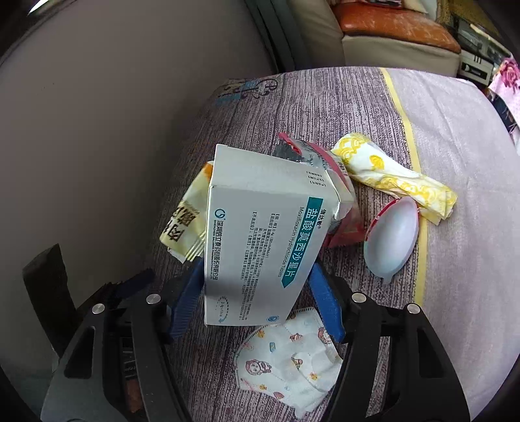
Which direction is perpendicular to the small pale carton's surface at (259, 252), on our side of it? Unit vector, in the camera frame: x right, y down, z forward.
(0.15, 0.48, -0.86)
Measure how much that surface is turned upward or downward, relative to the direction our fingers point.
14° down
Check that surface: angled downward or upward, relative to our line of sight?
Down
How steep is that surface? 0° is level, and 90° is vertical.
58°
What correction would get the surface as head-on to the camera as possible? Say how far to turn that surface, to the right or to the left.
Turn it 11° left
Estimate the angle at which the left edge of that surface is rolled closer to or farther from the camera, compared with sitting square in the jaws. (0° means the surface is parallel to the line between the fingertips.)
8° closer
